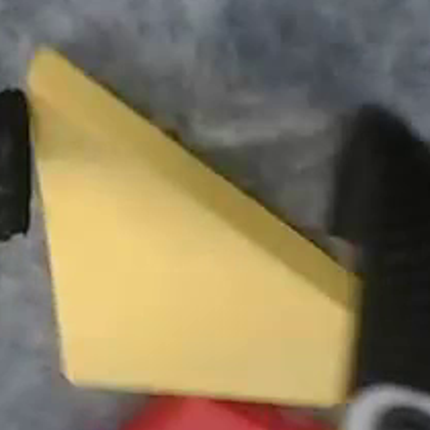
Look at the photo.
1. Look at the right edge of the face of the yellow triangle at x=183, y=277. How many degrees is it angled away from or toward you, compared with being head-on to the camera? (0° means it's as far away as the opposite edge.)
4 degrees toward.
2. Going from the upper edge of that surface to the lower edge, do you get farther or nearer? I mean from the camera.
Farther.
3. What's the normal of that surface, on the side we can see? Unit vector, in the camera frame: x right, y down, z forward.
[-0.01, 0.71, -0.70]
